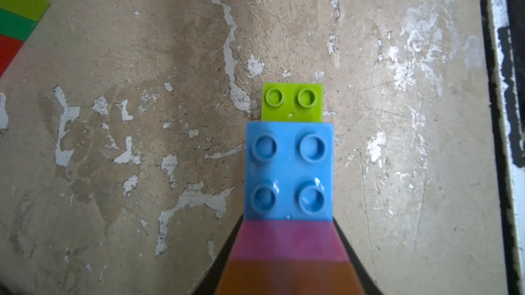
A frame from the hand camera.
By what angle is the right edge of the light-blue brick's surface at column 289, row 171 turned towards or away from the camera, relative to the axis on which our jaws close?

1° towards the camera

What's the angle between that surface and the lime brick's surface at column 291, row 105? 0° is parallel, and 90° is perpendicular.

5°

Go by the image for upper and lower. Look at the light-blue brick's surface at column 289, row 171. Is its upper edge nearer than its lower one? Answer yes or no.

yes

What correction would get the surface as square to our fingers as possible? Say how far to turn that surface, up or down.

turn it 31° down

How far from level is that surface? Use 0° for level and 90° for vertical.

5°

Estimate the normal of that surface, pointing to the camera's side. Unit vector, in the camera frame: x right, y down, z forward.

[-0.15, 0.09, -0.98]

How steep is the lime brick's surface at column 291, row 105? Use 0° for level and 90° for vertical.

1°

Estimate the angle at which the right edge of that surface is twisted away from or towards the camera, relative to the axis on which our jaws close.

6° towards the camera

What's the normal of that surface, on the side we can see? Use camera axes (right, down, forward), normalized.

[-0.23, 0.09, -0.97]

